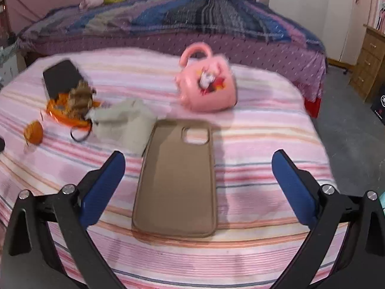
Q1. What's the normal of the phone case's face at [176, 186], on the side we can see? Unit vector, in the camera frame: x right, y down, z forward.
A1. [0.01, -0.65, -0.76]

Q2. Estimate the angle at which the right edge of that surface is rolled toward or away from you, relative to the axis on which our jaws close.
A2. 2° away.

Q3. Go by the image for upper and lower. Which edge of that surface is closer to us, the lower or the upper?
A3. Lower.

